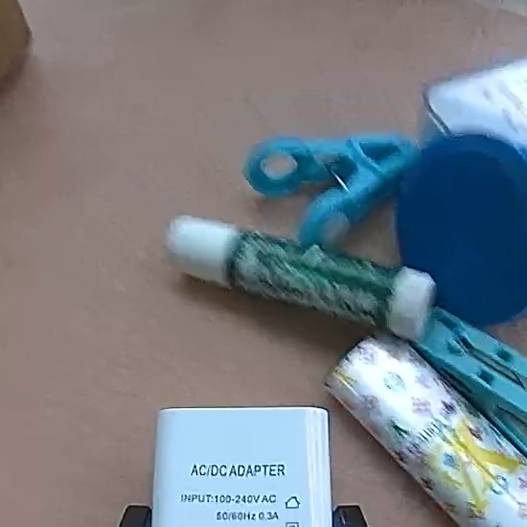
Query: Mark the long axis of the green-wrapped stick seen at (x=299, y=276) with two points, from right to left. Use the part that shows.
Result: (x=432, y=317) and (x=164, y=238)
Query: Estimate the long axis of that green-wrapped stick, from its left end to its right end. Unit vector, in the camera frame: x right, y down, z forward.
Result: x=0.89, y=0.25, z=-0.38
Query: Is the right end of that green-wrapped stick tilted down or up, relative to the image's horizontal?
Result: Down
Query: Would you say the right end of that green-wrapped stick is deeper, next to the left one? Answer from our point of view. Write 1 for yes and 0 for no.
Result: 0
